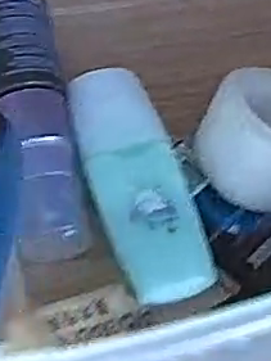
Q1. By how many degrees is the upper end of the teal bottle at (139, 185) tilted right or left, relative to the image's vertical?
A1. Left by 20°.

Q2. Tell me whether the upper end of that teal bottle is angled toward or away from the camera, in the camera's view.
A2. Away.

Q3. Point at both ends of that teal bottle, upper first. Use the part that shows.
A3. (97, 68) and (182, 302)

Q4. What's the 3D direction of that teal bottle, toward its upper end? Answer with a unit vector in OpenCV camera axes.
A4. x=-0.30, y=-0.85, z=0.43

